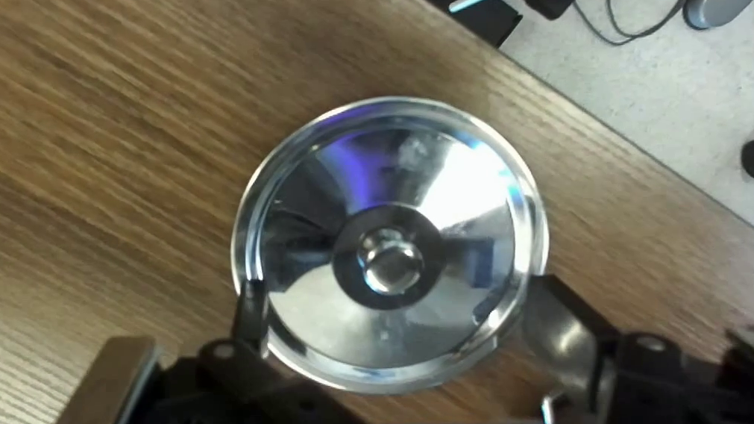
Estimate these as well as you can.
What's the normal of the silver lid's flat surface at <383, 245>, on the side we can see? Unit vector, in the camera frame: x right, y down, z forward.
x=0.09, y=0.22, z=-0.97
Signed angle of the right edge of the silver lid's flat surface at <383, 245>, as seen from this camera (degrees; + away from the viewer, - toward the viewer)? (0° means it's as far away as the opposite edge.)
6
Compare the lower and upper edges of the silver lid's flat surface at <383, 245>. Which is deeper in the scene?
The lower edge
